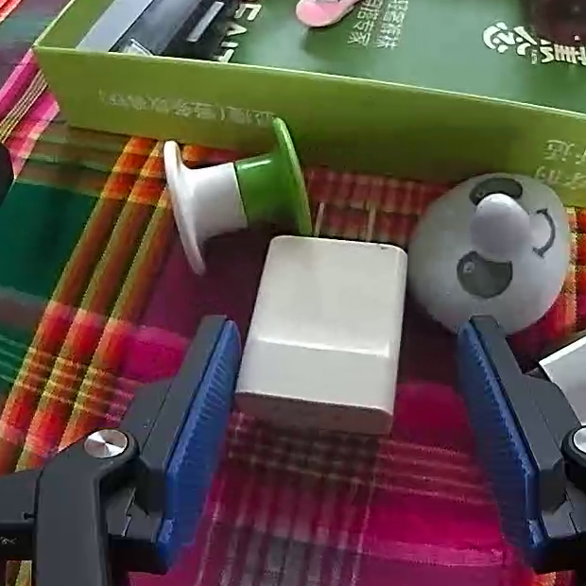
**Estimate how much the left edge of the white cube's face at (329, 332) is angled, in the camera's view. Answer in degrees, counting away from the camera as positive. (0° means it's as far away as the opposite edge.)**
2

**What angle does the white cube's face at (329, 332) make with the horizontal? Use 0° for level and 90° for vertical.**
1 degree.

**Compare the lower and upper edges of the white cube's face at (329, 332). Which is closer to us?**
The lower edge.

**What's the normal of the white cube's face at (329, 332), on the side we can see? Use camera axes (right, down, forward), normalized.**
x=-0.09, y=-0.46, z=-0.88

